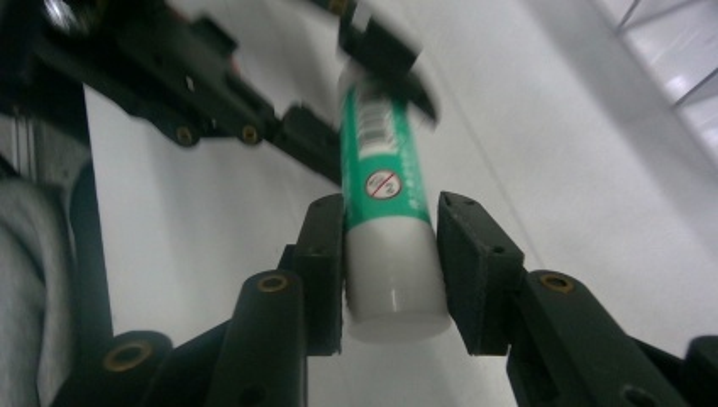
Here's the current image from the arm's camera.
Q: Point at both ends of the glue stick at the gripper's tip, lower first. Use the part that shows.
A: (401, 341) and (366, 65)
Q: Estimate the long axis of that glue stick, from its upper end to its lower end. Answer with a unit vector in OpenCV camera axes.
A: [0.09, 0.92, -0.39]
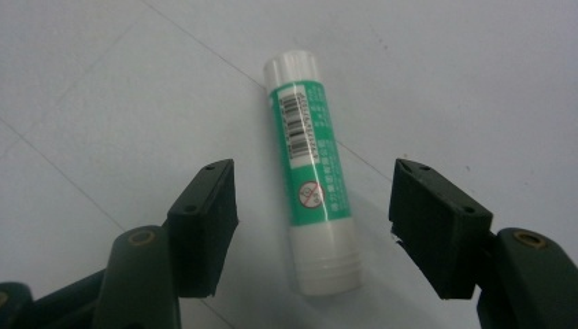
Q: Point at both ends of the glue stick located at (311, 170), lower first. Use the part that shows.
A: (335, 293) and (288, 52)
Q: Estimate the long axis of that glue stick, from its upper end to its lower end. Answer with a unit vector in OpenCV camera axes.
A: [0.18, 0.97, -0.14]
